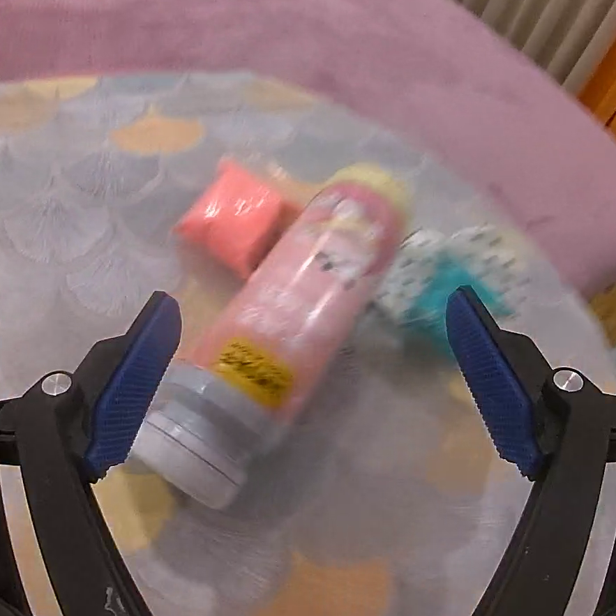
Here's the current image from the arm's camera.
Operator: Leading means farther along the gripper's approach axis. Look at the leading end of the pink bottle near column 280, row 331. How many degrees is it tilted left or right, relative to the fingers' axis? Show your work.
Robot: Ends: upper column 385, row 172; lower column 171, row 483
Axis, lower to upper (right, down, forward): (0.47, -0.73, 0.49)
Fingers: (0.01, -0.53, 0.85)
Result: 30 degrees right
